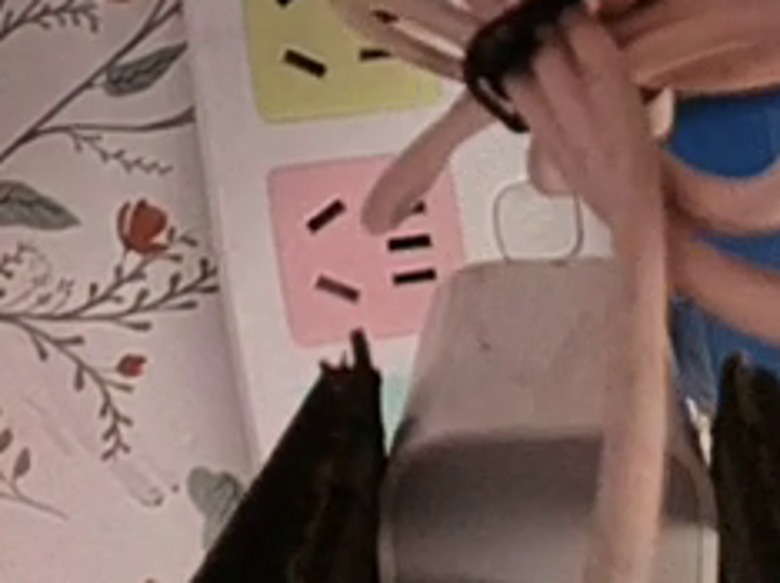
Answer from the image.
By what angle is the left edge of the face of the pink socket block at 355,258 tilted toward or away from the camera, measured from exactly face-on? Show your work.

Normal (right, down, forward): (-0.02, 0.17, -0.98)
Result: 3° away.

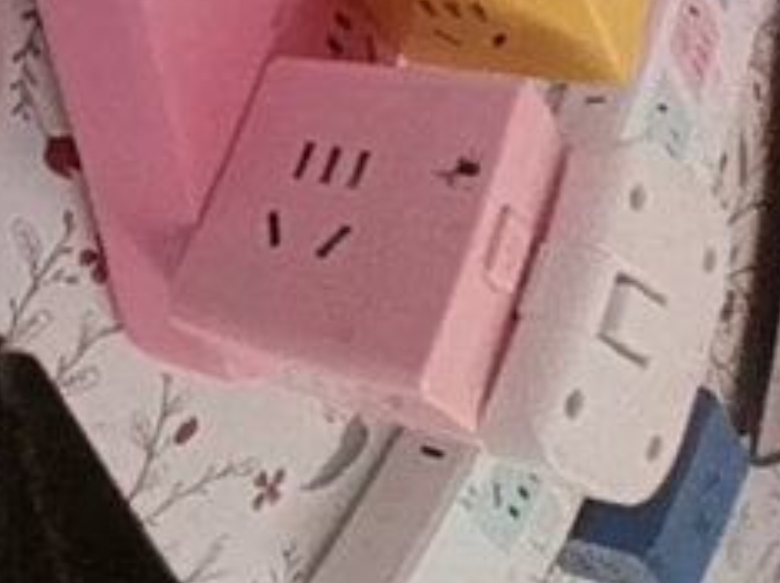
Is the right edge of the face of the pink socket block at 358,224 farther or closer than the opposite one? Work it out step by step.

Normal (right, down, forward): (-0.39, -0.31, -0.87)
Result: Closer.

